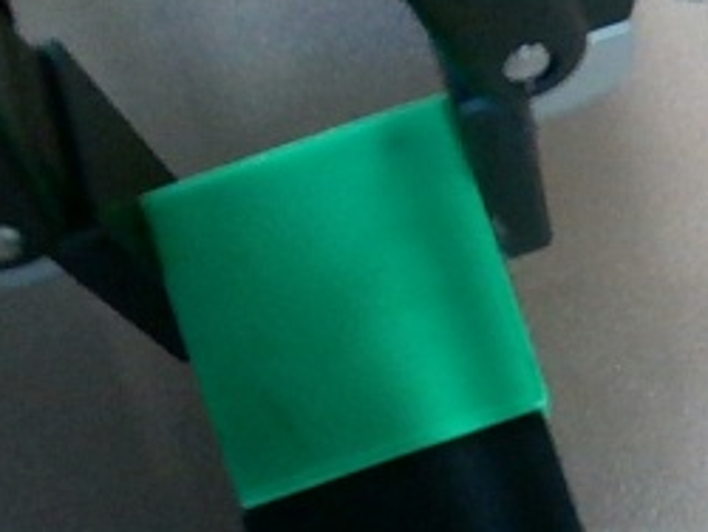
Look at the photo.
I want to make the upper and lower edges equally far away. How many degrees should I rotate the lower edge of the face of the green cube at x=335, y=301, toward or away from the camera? Turn it 4° away from the camera.
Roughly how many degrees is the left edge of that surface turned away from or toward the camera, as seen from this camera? 10° away from the camera.
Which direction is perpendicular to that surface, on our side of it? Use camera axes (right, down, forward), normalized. x=-0.15, y=-0.10, z=-0.98
